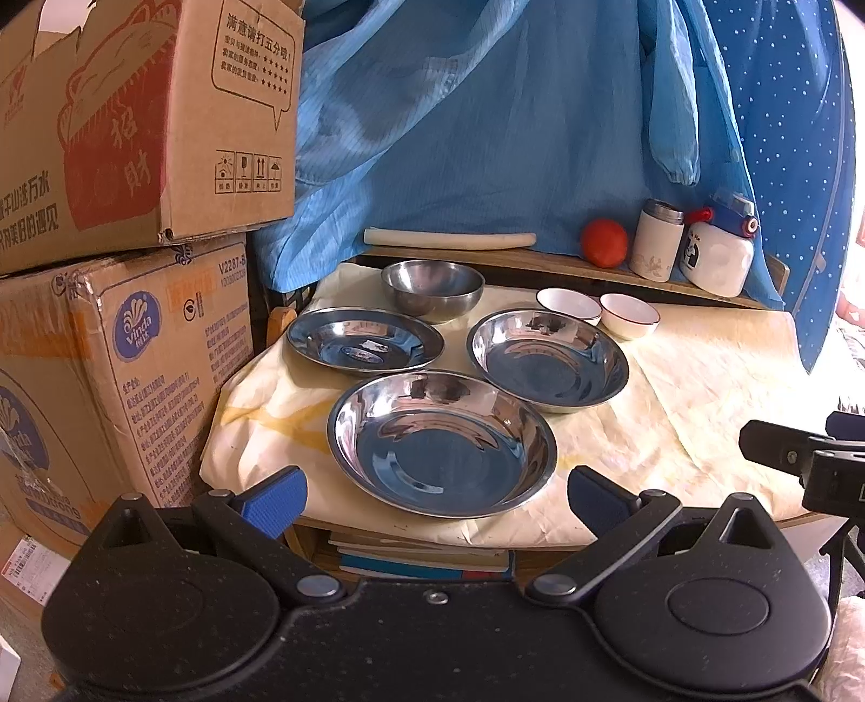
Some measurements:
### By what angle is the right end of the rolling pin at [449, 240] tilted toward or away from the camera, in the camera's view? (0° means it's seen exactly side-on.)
away by 7 deg

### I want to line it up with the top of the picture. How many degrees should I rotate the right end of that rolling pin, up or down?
turn it up by 2 deg

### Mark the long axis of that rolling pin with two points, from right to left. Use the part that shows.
[535, 245] and [364, 240]

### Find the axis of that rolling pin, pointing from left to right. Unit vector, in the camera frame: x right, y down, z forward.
[1.00, 0.00, 0.07]

